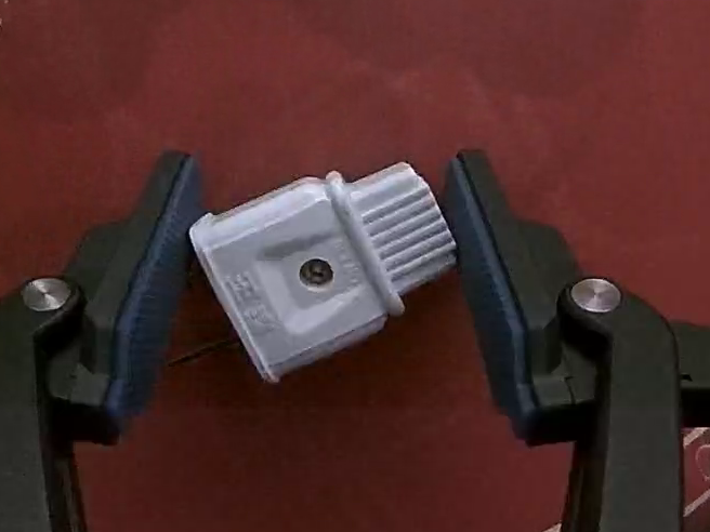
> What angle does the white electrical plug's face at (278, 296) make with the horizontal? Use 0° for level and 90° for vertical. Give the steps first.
Normal (right, down, forward): (0.16, 0.15, -0.98)
Up: (0.06, 0.25, -0.97)
Result: 8 degrees
